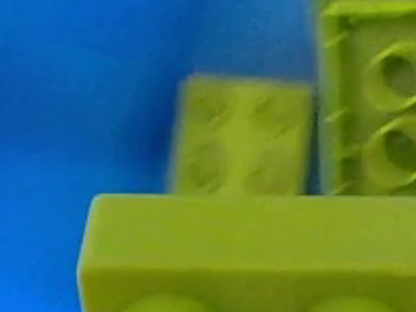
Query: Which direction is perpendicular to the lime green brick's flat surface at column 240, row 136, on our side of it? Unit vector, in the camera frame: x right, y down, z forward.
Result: [-0.31, -0.12, -0.94]
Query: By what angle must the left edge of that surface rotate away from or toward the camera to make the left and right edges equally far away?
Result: Turn it 16° toward the camera.
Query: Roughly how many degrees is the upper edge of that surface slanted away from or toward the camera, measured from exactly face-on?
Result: 9° away from the camera.
